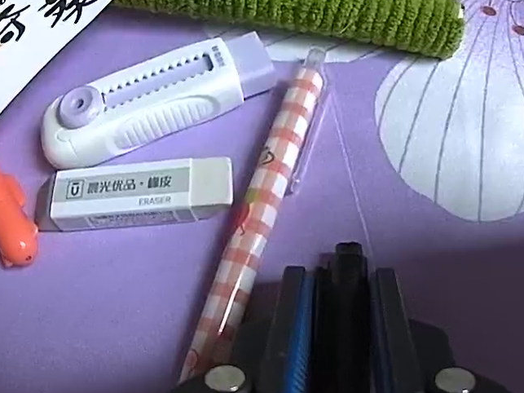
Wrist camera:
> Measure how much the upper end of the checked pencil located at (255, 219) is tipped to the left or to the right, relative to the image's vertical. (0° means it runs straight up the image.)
20 degrees to the right
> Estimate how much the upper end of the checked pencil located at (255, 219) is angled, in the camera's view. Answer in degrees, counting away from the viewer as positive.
24
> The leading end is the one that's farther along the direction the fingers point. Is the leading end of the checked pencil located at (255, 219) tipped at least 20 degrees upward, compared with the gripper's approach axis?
yes
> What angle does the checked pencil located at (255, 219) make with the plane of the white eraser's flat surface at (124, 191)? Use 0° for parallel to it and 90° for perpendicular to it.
1 degree
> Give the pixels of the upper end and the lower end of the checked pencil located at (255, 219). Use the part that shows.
(319, 53) and (197, 386)
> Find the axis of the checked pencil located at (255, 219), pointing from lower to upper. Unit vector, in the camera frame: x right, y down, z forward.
[0.32, -0.85, 0.41]
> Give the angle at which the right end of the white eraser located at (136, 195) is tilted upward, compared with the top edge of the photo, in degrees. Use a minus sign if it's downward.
6
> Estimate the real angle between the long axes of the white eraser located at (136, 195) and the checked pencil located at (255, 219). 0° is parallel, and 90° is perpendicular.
67 degrees
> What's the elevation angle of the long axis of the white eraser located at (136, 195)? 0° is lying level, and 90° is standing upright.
1 degree
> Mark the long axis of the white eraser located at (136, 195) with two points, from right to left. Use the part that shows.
(234, 185) and (39, 205)
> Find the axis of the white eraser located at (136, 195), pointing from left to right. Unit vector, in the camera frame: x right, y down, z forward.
[0.99, -0.11, -0.05]
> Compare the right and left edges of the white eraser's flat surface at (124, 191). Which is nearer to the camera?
the right edge
